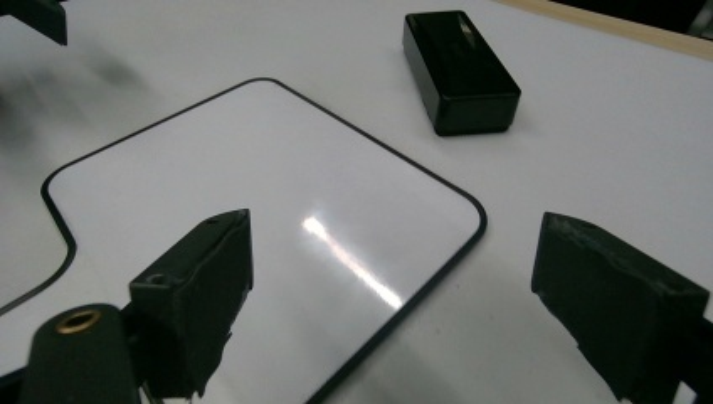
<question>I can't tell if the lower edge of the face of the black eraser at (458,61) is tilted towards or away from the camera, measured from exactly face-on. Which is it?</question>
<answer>towards</answer>
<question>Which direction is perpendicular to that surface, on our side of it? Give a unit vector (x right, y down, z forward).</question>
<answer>x=-0.06, y=-0.65, z=-0.76</answer>
